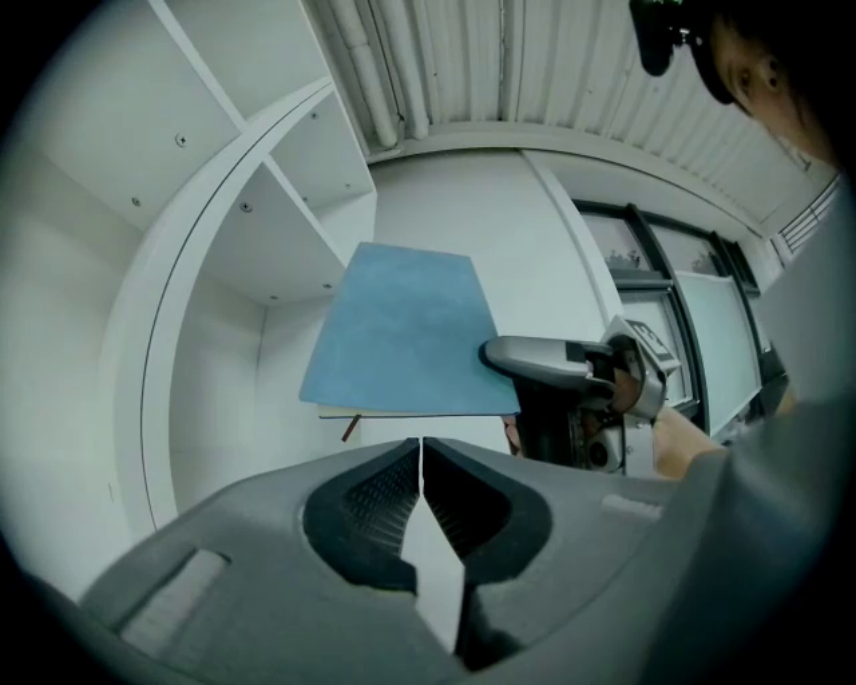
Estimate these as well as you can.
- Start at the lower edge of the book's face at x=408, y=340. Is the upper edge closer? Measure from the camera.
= Nope.
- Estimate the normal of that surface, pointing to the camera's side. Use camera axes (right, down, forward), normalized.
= x=0.17, y=-0.61, z=-0.77
